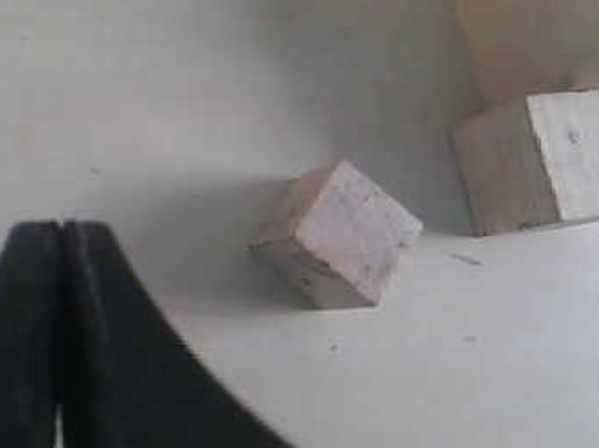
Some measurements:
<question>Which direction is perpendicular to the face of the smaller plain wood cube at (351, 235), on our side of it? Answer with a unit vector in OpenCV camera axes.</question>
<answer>[0.44, -0.16, -0.88]</answer>
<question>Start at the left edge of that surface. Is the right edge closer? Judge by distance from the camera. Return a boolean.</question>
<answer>false</answer>
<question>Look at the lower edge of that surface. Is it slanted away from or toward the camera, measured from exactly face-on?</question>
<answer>toward</answer>
